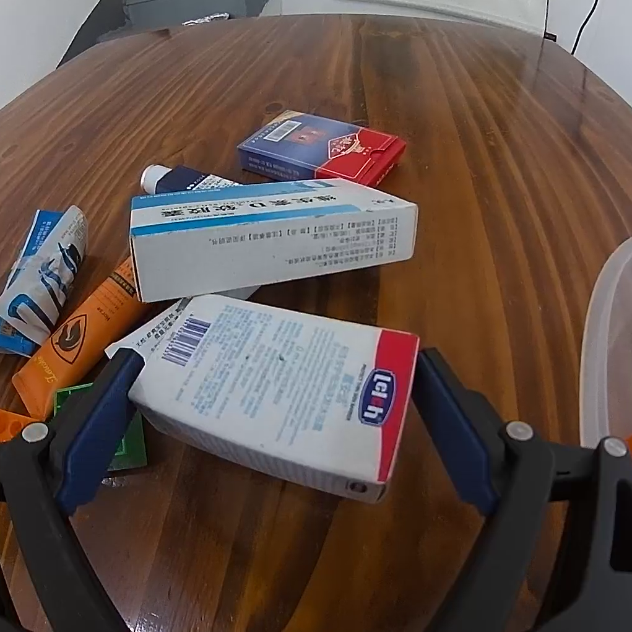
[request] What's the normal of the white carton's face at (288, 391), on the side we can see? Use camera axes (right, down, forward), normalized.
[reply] [-0.03, -0.63, -0.78]
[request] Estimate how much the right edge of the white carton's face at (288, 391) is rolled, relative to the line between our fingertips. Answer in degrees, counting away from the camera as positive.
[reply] -6
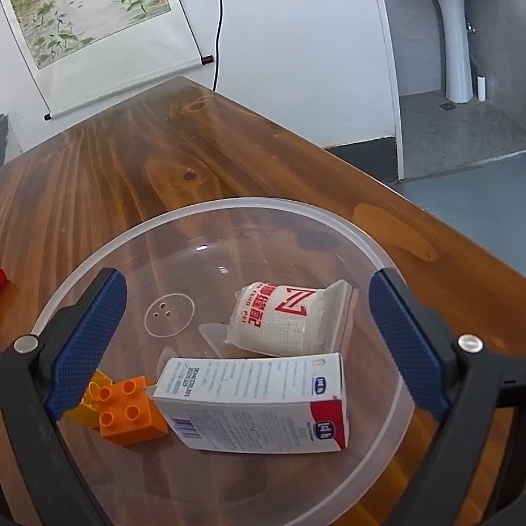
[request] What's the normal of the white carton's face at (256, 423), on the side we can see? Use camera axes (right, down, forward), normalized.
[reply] [-0.11, 0.53, -0.84]
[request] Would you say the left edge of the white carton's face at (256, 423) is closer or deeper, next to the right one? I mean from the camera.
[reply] Deeper.
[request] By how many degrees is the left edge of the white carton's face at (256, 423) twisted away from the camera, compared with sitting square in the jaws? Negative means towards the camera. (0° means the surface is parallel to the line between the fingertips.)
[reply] 9
